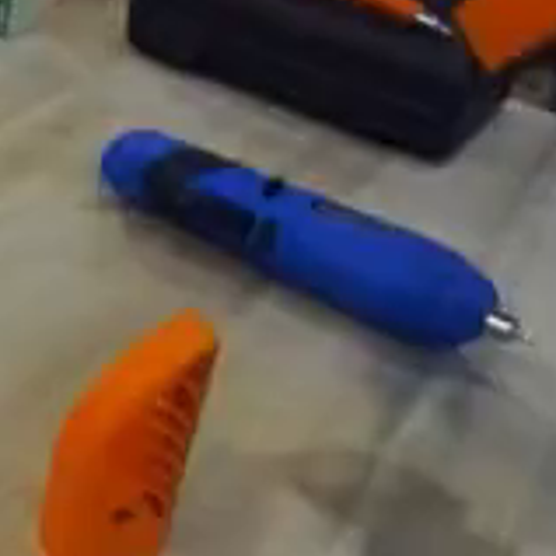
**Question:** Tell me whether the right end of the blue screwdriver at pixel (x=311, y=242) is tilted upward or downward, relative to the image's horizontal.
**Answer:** down

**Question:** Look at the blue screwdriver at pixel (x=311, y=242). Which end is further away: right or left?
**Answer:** left

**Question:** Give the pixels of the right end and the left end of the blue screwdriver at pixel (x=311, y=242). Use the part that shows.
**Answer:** (x=522, y=337) and (x=106, y=148)

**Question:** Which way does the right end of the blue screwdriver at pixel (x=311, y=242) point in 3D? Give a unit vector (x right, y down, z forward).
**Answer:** x=0.85, y=0.41, z=-0.33

